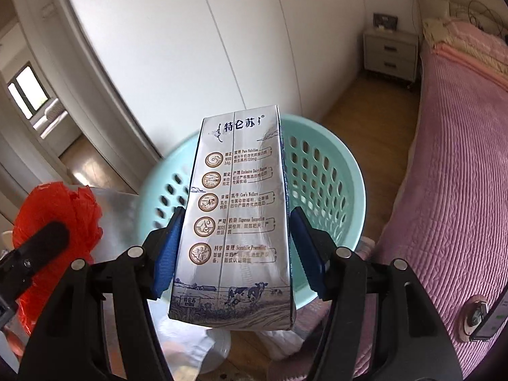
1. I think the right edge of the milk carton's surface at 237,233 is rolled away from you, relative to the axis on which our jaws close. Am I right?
No.
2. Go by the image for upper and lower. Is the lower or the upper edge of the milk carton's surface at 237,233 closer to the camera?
The lower edge.
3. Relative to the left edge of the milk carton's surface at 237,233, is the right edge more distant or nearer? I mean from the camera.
Nearer.
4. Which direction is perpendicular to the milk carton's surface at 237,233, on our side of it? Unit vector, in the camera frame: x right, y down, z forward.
(-0.18, -0.51, -0.84)
